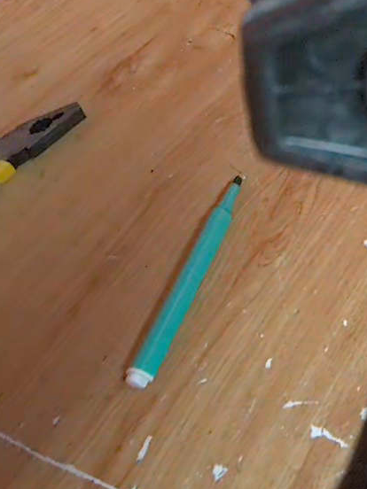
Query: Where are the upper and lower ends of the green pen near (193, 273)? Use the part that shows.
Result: (241, 176) and (135, 388)
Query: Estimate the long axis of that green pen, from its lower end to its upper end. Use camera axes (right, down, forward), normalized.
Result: x=0.42, y=-0.85, z=0.31
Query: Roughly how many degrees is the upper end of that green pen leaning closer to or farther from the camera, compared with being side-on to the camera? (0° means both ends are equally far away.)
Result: 17 degrees farther.
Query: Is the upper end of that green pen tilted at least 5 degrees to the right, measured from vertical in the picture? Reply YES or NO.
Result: YES
